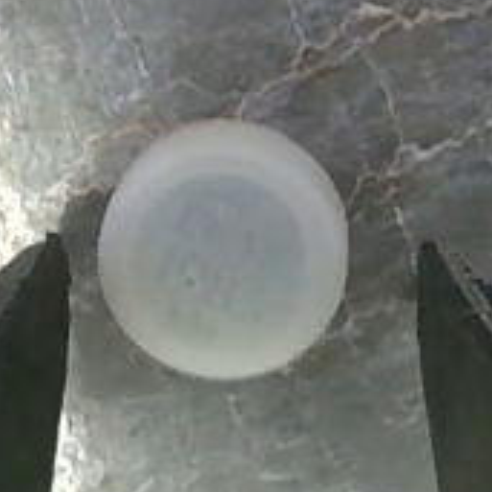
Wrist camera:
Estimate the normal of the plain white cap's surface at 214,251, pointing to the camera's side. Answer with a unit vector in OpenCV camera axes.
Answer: (-0.18, 0.11, -0.98)
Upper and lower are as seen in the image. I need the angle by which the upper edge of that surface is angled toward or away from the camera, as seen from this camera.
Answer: 6 degrees toward.
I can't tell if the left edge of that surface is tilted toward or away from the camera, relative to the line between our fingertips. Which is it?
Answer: Away.
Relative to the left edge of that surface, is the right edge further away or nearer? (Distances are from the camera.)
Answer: Nearer.
